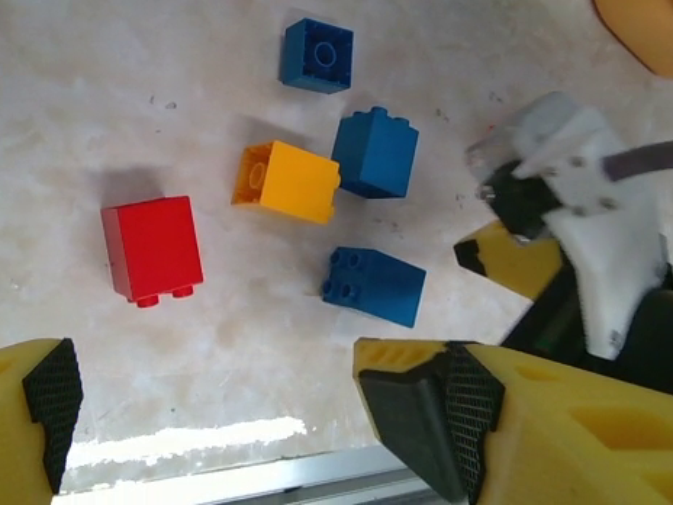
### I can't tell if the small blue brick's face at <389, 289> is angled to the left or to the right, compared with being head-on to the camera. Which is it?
Right.

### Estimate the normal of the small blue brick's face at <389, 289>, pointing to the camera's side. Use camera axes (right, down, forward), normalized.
(0.56, 0.05, -0.82)

